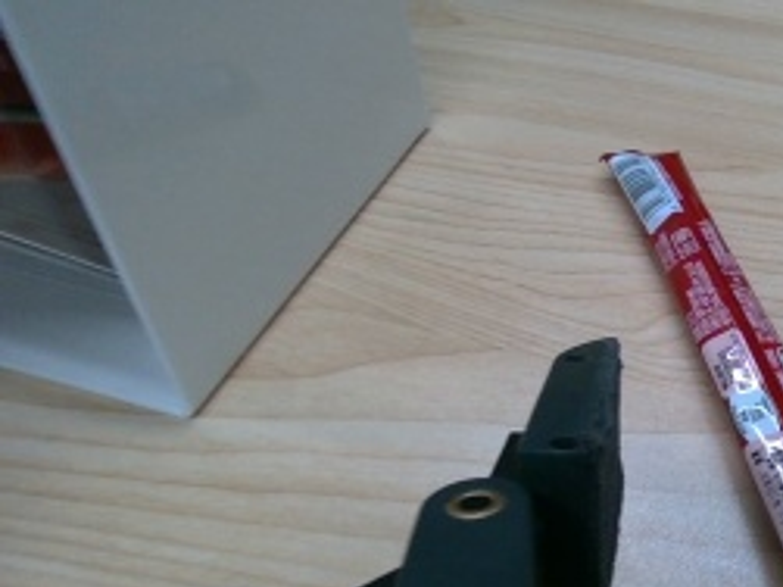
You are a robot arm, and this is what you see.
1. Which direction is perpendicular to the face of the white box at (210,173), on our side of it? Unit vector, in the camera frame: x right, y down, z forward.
x=0.86, y=0.19, z=-0.48
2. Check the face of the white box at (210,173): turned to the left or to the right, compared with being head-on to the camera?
right
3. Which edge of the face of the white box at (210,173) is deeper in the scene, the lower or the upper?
lower
